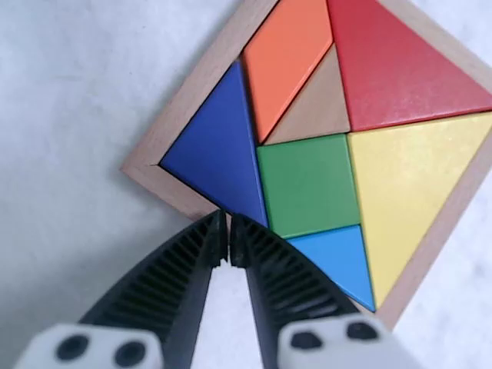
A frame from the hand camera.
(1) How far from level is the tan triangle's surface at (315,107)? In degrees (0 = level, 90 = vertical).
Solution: 2°
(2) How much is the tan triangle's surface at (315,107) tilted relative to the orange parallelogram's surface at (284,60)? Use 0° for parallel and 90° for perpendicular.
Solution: 2°
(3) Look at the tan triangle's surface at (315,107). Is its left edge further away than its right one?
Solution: Nope
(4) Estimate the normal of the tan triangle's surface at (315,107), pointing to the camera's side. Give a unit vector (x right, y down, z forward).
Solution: x=0.09, y=-0.04, z=-0.99
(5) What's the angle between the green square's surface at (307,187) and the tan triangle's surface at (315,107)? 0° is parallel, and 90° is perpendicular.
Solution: 1°
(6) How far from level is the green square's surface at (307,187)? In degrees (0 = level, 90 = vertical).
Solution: 2°
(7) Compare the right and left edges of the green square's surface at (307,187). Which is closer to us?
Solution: The left edge
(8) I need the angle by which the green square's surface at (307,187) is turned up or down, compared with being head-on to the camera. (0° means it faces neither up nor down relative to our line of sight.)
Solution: Up by 1°
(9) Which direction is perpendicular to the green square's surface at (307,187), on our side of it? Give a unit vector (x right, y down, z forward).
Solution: x=0.07, y=-0.03, z=-1.00
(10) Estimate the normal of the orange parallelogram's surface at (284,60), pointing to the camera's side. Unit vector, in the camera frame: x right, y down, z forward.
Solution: x=0.07, y=-0.06, z=-1.00
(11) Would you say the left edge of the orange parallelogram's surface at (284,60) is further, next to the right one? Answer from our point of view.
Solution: Nope
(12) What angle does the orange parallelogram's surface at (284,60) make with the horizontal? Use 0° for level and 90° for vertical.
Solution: 1°
